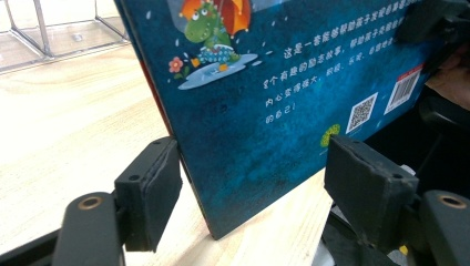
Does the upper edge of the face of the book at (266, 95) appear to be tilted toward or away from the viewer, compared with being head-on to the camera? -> toward
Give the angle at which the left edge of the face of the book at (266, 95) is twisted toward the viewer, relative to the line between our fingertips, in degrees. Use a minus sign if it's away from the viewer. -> 32
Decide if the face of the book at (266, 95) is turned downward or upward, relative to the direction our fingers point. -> down
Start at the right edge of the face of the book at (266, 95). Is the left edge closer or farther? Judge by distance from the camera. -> closer
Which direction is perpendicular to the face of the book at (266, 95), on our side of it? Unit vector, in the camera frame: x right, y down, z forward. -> x=0.53, y=0.47, z=-0.71
